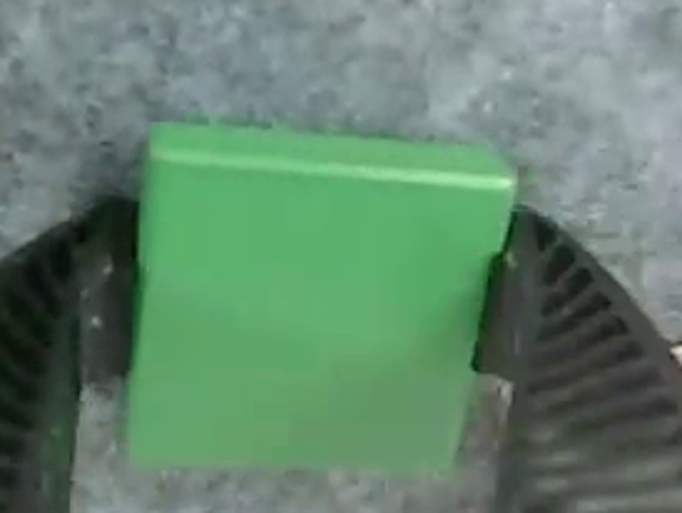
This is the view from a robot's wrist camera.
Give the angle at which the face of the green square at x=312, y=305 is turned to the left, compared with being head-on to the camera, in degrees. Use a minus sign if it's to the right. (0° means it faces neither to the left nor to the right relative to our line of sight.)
-6
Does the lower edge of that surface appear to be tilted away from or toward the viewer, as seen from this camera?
away
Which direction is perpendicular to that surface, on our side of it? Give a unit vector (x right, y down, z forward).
(0.11, 0.52, -0.84)
